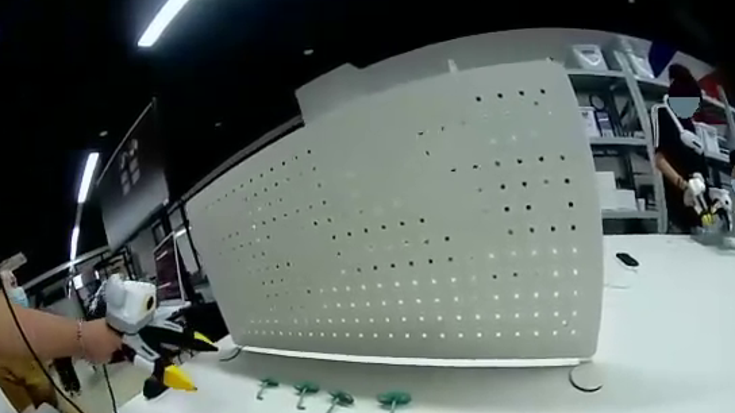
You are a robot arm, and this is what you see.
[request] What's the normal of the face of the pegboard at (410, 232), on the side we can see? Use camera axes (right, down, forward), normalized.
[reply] [-0.43, 0.11, -0.90]
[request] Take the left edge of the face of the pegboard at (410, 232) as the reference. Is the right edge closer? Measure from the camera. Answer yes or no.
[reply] Yes.
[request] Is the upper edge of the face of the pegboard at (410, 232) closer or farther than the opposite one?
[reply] Closer.
